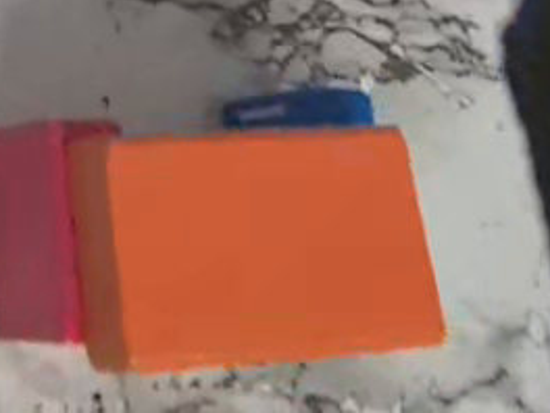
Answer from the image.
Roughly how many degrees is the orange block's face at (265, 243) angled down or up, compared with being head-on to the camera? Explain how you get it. Normal (right, down, forward): x=0.52, y=-0.06, z=-0.85
Result: Up by 3 degrees.
